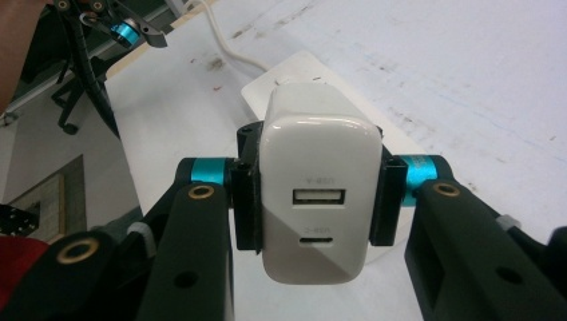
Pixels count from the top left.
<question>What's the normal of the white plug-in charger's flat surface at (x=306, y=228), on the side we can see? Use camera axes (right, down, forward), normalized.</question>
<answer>[-0.01, 0.37, -0.93]</answer>
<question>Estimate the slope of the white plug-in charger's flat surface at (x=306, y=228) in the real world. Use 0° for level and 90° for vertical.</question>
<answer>57°</answer>
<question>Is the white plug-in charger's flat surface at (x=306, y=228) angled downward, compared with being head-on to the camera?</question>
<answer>yes</answer>
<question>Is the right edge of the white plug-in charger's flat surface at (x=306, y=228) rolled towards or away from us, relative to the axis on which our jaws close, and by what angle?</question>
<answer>towards by 1°</answer>
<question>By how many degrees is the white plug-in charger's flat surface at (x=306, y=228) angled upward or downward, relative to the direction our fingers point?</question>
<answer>down by 4°</answer>
